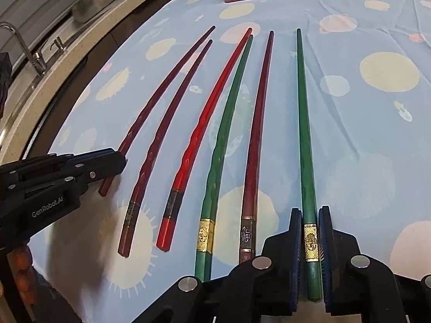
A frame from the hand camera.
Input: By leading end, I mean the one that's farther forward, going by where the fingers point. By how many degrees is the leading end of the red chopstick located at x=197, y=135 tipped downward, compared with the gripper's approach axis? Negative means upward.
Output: -44
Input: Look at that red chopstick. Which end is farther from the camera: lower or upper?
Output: Upper.
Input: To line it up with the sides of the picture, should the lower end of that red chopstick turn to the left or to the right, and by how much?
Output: Turn it 22 degrees right.
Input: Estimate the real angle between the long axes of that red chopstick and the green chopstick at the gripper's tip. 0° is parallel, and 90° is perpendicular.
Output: 9 degrees.
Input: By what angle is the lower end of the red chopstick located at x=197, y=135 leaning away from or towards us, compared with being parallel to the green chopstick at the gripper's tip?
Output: 6 degrees away.
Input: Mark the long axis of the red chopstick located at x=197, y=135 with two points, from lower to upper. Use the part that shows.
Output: x=162, y=250 and x=251, y=28
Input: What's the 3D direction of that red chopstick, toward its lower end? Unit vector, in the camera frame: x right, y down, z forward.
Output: x=-0.28, y=0.86, z=-0.42
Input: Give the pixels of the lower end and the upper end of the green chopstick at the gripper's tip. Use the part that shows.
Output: x=315, y=301 and x=298, y=28
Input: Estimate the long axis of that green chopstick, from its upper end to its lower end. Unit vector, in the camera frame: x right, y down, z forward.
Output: x=-0.15, y=0.85, z=-0.51
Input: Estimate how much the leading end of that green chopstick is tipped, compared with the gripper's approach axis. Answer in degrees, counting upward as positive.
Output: 43
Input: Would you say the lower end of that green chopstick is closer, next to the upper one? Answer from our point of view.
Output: Yes.
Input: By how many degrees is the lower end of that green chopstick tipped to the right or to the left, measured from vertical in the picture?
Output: 3 degrees right.
